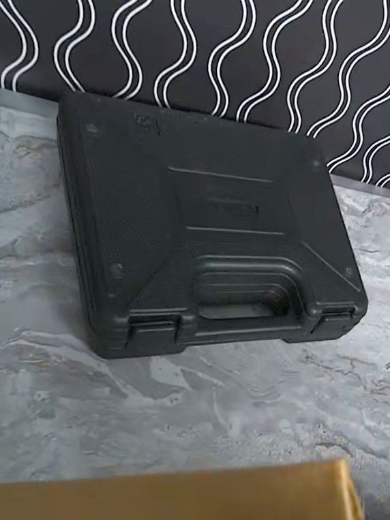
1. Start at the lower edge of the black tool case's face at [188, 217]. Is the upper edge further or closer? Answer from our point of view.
further
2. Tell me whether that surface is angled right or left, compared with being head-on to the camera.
right
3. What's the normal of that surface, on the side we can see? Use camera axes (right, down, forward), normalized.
[0.24, -0.53, -0.81]
